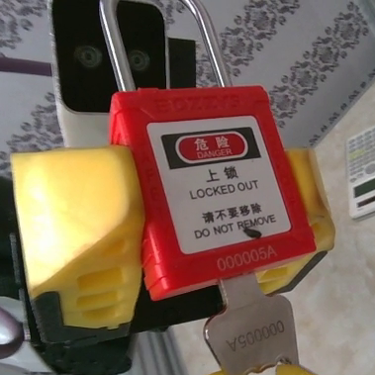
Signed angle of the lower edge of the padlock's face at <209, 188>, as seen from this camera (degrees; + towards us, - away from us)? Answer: 21
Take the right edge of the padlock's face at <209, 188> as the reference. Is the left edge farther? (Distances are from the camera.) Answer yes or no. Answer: No.
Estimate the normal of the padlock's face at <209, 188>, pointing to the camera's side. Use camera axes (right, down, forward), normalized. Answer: x=0.21, y=-0.34, z=-0.92
